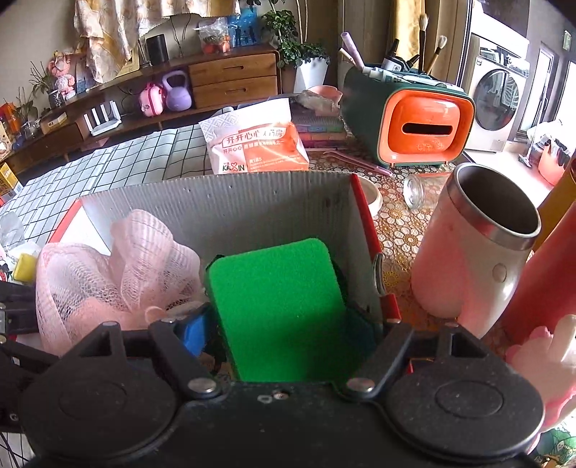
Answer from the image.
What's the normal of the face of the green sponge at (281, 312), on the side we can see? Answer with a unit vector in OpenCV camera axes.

x=0.31, y=-0.23, z=-0.92

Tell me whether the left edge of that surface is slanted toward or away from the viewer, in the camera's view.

toward

